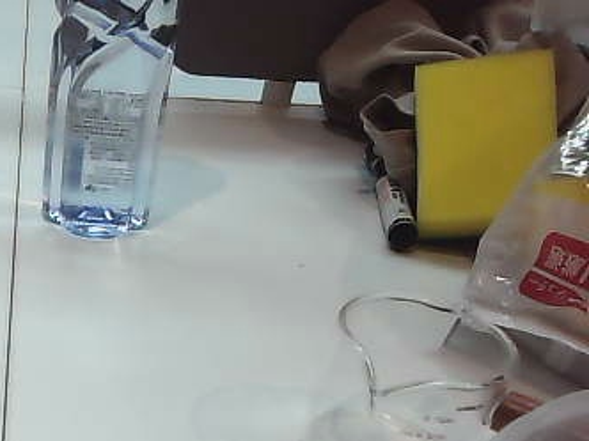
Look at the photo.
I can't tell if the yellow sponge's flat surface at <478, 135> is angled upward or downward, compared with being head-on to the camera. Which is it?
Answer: Up.
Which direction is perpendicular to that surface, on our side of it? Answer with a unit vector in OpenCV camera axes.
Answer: [-0.10, -0.36, -0.93]
